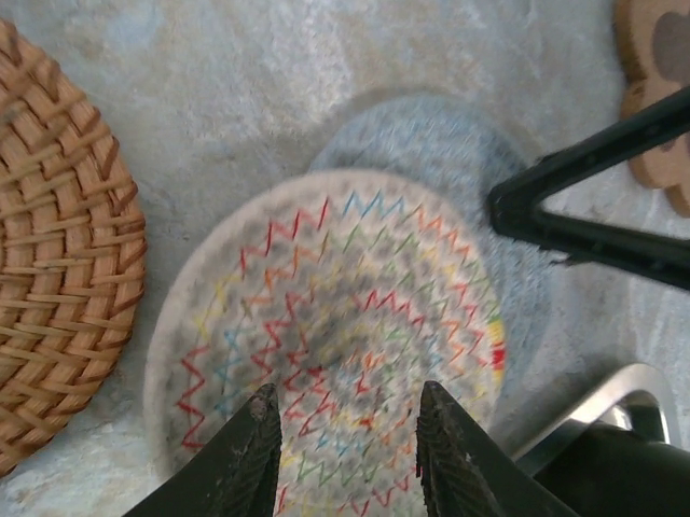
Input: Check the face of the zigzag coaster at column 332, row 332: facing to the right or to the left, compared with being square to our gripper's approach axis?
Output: To the right
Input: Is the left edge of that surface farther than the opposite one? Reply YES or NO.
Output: NO
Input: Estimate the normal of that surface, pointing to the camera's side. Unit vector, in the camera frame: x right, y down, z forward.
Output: x=0.48, y=0.06, z=-0.87
